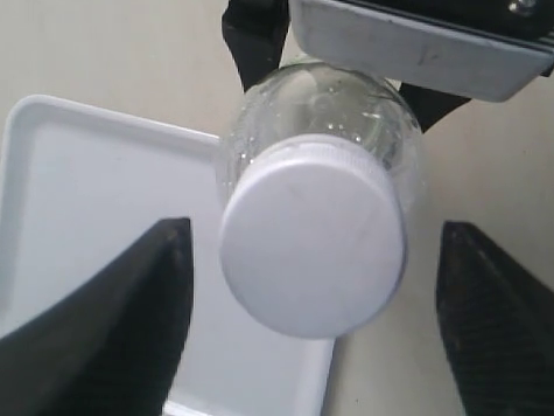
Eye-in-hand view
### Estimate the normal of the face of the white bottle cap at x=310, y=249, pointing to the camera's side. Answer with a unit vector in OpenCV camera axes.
x=-0.24, y=0.23, z=-0.95

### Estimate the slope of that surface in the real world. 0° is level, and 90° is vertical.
7°

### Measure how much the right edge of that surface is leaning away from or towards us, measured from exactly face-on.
11° towards

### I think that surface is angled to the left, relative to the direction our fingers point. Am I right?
yes

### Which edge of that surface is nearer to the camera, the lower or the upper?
upper

